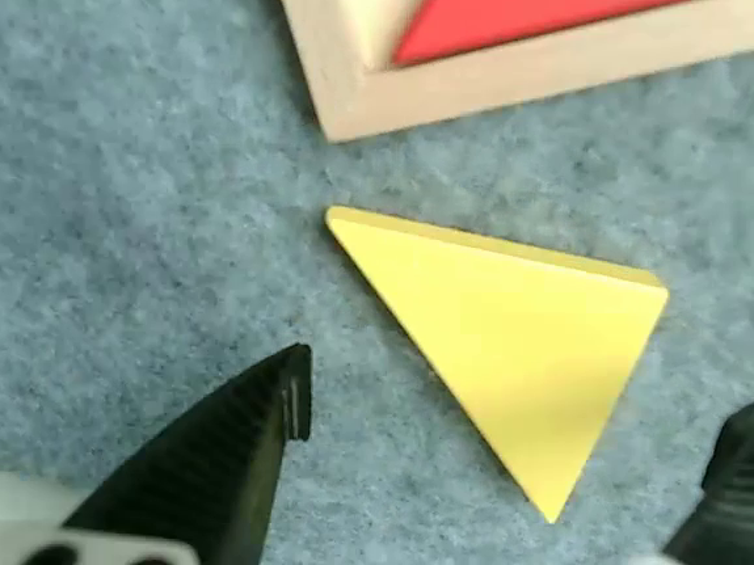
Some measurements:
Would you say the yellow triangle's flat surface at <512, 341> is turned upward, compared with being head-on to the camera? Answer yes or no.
No
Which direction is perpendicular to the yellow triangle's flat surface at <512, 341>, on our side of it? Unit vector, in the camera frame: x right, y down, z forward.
(-0.08, 0.51, -0.86)
